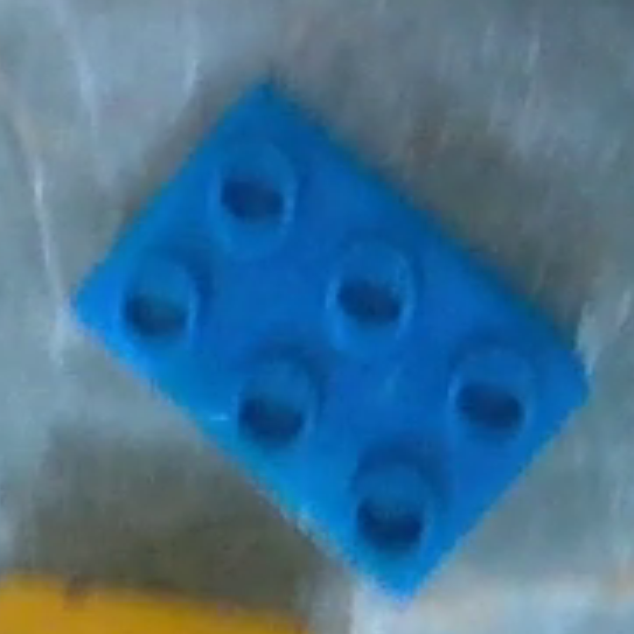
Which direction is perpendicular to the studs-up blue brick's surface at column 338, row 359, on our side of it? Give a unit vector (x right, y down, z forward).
[-0.05, 0.25, -0.97]
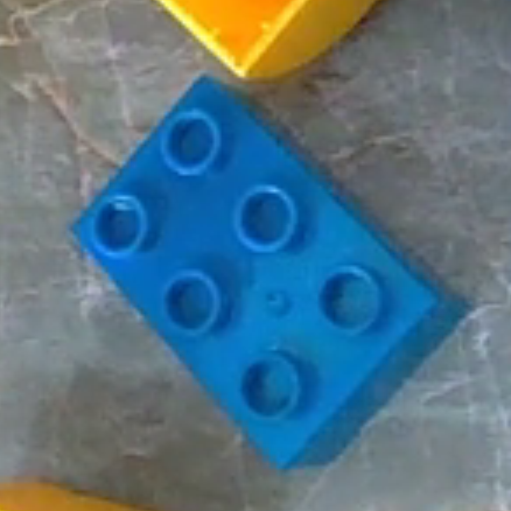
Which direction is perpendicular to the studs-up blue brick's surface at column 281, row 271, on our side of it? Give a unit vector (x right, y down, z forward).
[-0.36, -0.10, -0.93]
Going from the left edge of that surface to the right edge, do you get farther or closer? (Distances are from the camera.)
Closer
